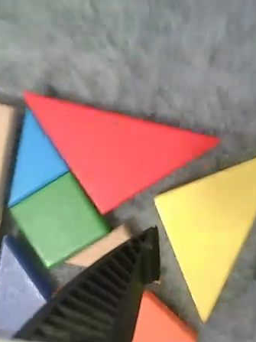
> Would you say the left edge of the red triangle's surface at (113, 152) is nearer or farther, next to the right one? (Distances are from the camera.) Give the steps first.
Normal (right, down, forward): x=-0.12, y=0.09, z=-0.99
Result: Farther
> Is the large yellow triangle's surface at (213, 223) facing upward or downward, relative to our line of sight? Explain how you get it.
Normal (right, down, forward): x=-0.12, y=0.07, z=-0.99
Result: Down
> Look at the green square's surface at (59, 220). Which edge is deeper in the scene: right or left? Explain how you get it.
Normal (right, down, forward): x=-0.13, y=0.05, z=-0.99
Result: Left
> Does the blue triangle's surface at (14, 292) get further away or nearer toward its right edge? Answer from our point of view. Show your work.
Normal (right, down, forward): x=-0.12, y=0.09, z=-0.99
Result: Nearer
